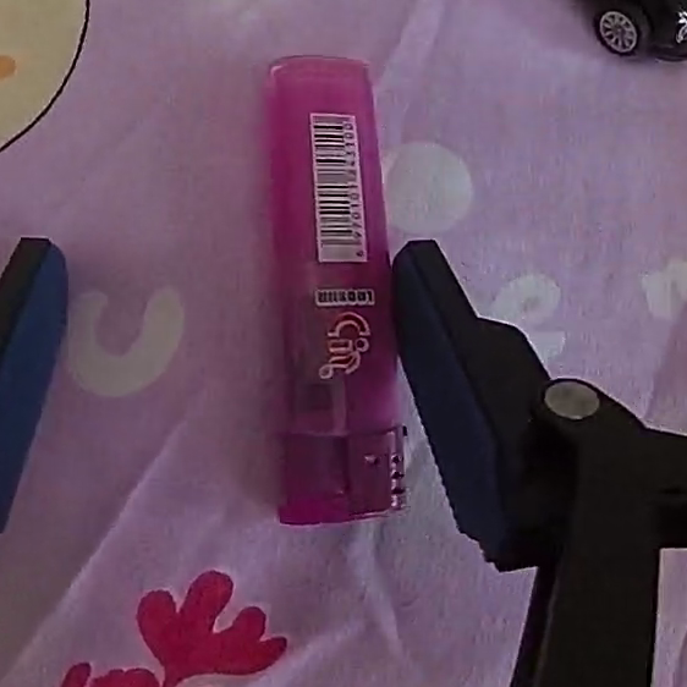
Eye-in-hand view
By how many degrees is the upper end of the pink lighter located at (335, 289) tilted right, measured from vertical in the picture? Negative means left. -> -3
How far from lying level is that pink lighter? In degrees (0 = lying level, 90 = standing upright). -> 1°.
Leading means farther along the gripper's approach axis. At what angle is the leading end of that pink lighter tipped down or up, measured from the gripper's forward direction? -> Up by 47°.
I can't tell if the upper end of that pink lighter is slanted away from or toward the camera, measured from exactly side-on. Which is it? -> Away.
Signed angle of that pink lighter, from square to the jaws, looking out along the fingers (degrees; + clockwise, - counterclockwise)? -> 0
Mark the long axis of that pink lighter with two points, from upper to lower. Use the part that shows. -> (320, 55) and (342, 522)
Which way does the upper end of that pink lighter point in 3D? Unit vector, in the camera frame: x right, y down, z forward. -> x=-0.05, y=-0.99, z=0.11
